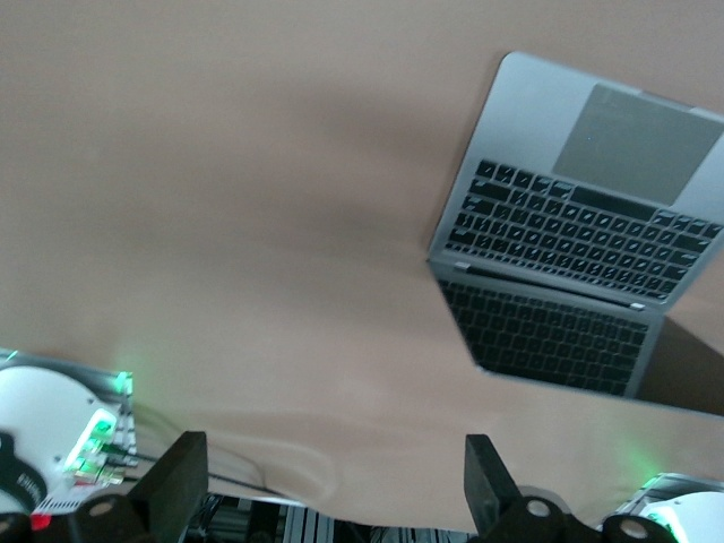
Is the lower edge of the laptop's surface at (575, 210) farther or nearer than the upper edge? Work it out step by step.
Normal (right, down, forward): x=-0.02, y=0.54, z=-0.84
Result: Farther.
